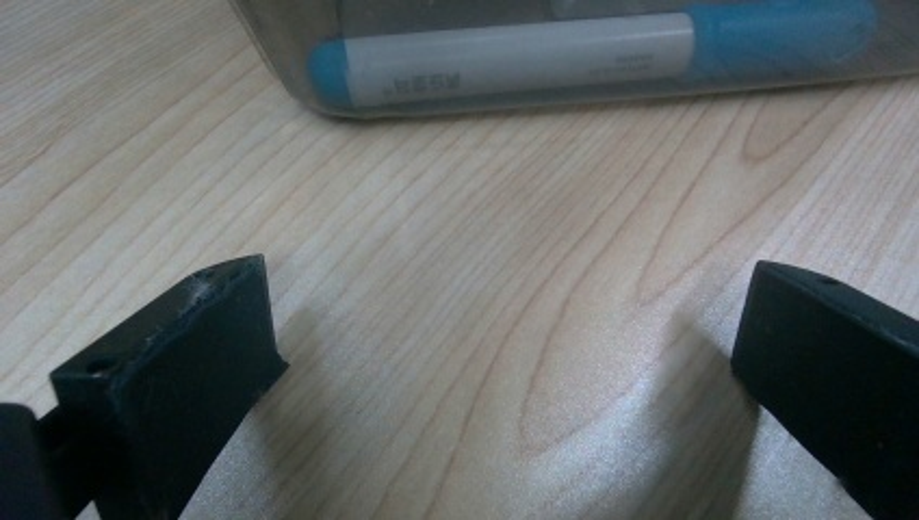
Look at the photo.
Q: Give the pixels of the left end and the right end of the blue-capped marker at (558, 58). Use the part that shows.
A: (309, 77) and (873, 35)
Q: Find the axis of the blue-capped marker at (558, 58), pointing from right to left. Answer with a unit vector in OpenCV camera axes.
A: (-0.99, 0.09, -0.05)
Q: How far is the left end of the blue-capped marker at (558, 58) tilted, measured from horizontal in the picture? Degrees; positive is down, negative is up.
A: 4
